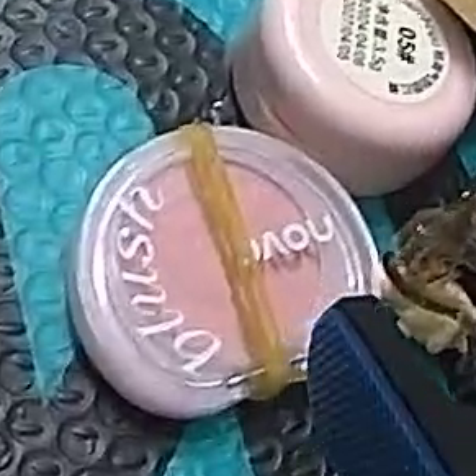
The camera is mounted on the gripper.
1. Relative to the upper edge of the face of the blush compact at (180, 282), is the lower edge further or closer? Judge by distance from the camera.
closer
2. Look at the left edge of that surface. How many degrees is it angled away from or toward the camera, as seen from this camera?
15° toward
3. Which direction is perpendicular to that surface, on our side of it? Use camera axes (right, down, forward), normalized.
(0.28, -0.37, -0.88)
